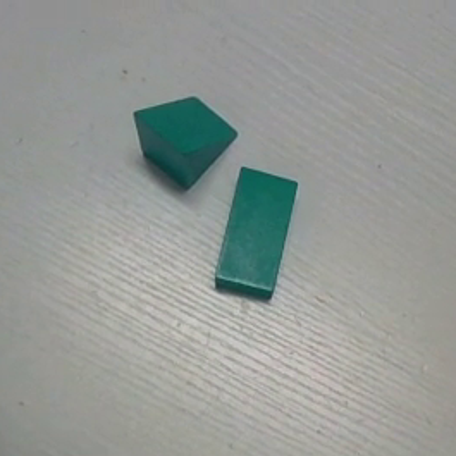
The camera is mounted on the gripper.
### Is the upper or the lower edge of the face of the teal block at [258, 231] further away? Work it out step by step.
Normal (right, down, forward): [-0.01, -0.31, -0.95]
Result: The upper edge.

